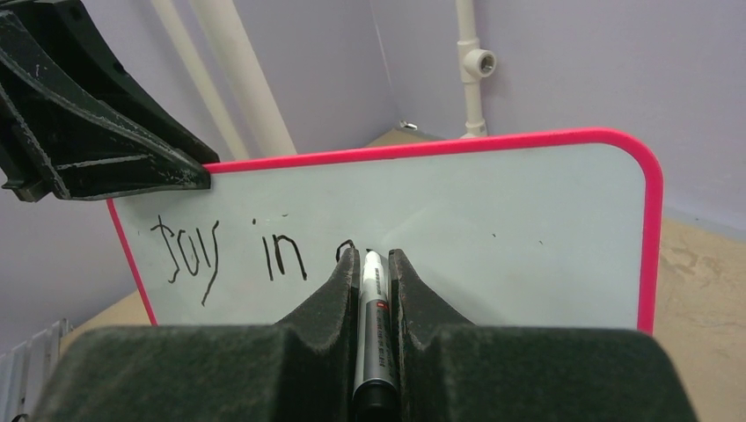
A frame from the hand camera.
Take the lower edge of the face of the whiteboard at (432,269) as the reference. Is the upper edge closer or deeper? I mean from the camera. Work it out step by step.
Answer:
Normal (right, down, forward): [-0.39, 0.30, -0.87]
Result: Closer
